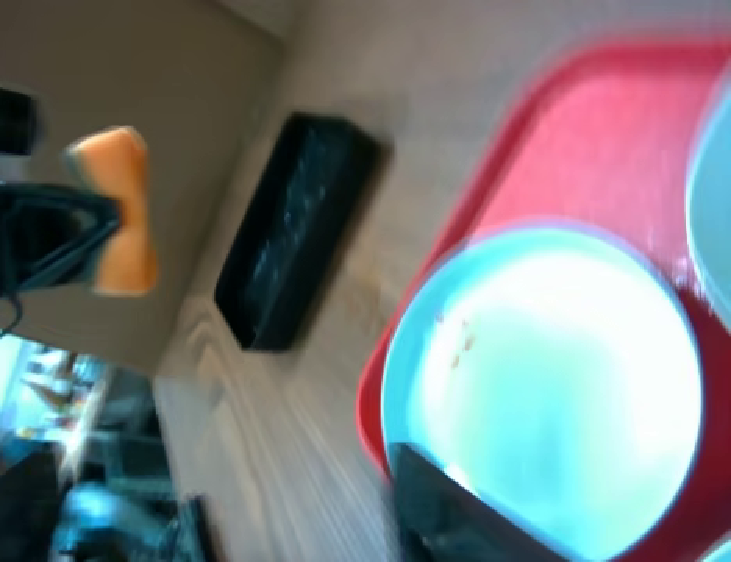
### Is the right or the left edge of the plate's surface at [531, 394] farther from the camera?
Left

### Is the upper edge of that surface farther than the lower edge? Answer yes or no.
Yes

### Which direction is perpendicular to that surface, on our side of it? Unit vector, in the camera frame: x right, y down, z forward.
[-0.78, -0.26, -0.57]

